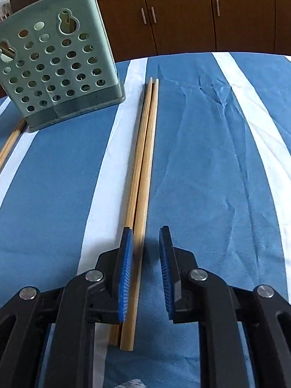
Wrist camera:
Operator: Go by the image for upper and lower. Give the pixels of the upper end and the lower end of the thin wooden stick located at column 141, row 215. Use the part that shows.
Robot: column 156, row 78 and column 127, row 351
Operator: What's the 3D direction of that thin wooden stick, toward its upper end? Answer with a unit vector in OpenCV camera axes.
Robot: (0.09, -0.84, 0.53)
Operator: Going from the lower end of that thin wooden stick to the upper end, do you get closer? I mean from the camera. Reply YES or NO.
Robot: NO
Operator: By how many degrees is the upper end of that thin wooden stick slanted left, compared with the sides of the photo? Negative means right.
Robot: -6
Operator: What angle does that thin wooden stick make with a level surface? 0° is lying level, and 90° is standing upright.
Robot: 1 deg
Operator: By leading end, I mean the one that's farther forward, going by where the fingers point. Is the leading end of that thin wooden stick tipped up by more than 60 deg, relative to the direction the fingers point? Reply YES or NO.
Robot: NO
